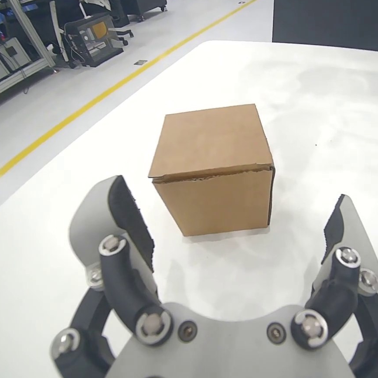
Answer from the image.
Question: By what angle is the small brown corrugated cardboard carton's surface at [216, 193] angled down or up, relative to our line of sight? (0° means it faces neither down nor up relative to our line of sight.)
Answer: down by 49°

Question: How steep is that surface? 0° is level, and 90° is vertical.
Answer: 86°

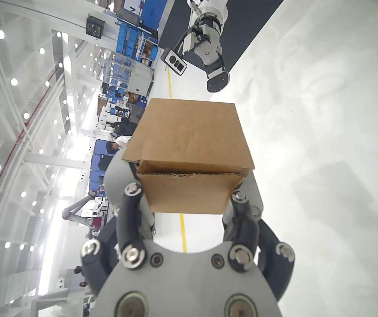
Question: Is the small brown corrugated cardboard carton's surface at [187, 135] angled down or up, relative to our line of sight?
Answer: up

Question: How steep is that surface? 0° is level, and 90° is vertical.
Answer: 65°

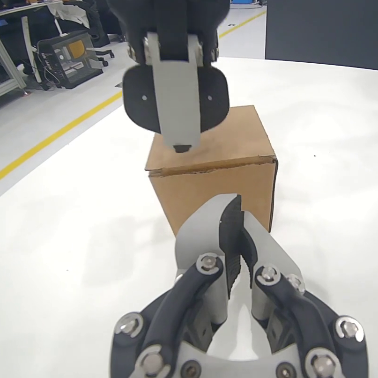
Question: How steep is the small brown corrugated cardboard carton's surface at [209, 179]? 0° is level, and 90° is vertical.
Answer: 79°

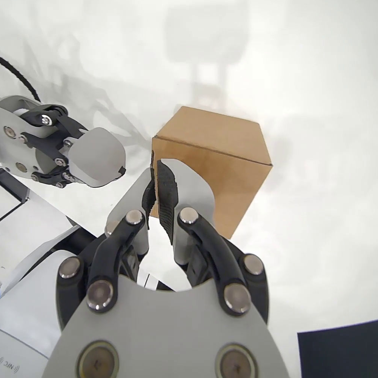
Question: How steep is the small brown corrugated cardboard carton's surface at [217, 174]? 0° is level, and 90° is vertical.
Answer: 9°

